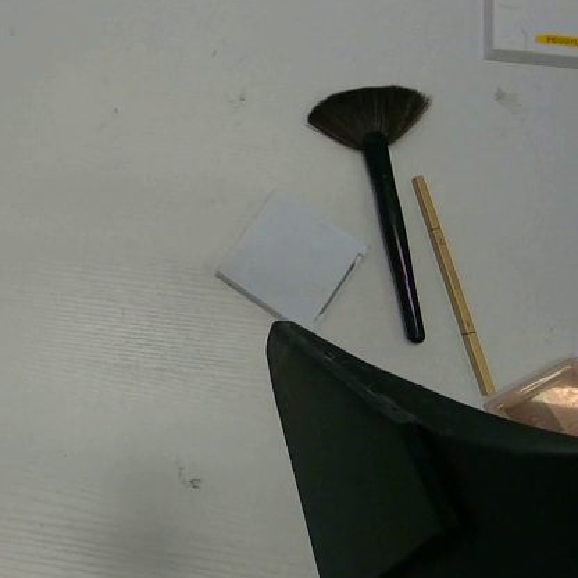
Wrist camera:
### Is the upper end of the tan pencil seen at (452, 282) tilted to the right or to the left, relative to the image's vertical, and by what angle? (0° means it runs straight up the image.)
18 degrees left

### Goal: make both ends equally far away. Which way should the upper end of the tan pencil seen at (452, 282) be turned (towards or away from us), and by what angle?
turn it 6 degrees towards us

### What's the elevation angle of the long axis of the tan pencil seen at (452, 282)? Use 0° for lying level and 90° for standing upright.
0 degrees

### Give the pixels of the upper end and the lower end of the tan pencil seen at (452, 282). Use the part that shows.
(417, 177) and (488, 394)

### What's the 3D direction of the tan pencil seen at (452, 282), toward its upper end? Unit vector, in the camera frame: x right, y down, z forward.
[-0.23, -0.96, 0.16]

